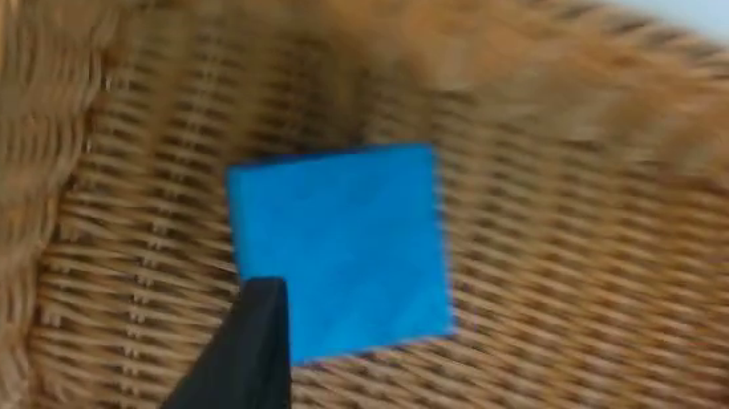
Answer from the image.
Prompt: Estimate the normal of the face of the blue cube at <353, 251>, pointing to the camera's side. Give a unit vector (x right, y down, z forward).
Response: x=0.22, y=0.13, z=-0.97

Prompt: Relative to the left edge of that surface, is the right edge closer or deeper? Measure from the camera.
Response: Deeper

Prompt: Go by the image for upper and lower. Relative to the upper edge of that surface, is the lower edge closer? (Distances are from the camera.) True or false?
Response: False

